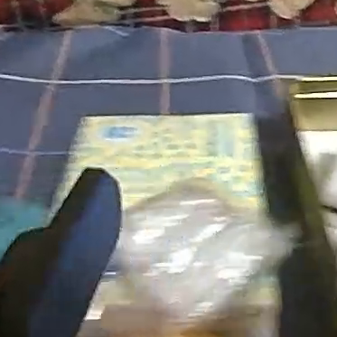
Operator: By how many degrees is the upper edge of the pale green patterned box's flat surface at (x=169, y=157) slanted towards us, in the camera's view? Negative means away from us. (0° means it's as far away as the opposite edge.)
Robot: -54
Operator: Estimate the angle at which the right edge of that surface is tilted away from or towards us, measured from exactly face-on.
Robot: Towards us by 6 degrees
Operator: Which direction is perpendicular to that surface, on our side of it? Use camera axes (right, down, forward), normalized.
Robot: x=-0.06, y=-0.80, z=-0.60
